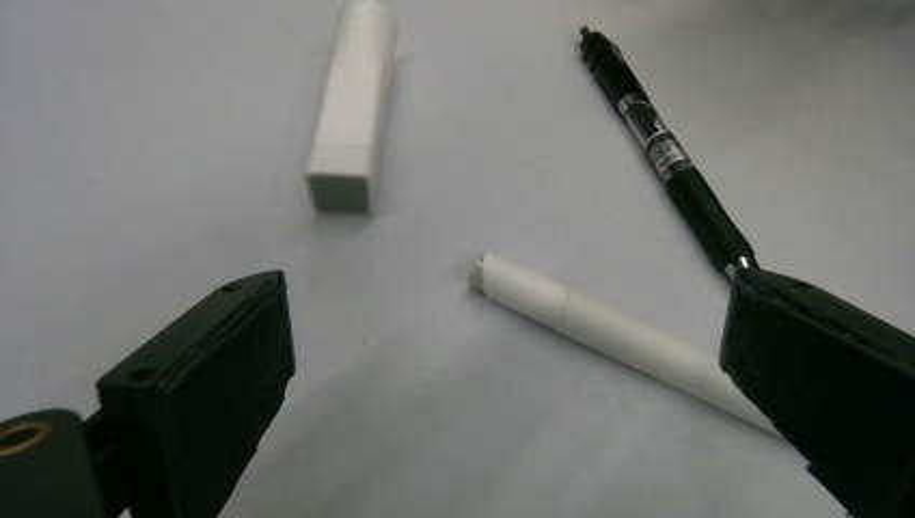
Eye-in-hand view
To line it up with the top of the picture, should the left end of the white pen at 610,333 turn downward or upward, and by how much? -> Turn it down by 26°.
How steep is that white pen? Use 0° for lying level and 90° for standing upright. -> 3°.
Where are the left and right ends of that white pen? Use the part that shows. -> 473,266 and 782,418
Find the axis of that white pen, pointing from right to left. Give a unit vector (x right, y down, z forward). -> [-0.89, -0.44, 0.10]
